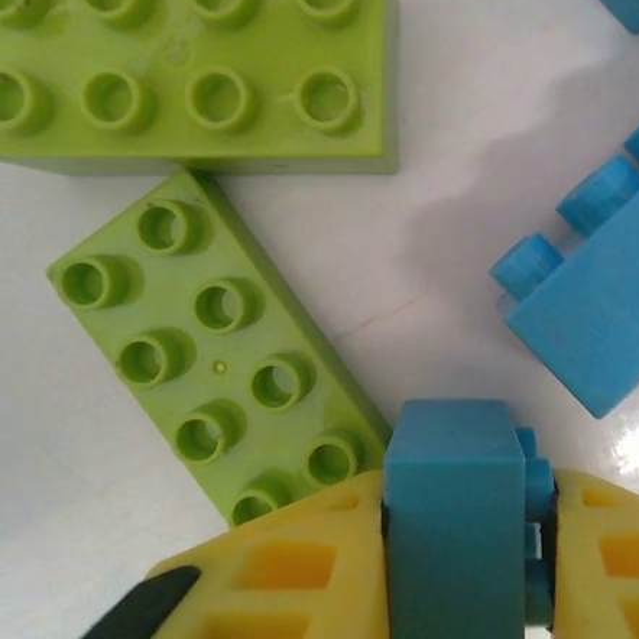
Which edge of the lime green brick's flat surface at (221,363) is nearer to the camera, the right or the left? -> Right.
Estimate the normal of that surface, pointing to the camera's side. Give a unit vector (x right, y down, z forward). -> x=-0.25, y=0.09, z=-0.96
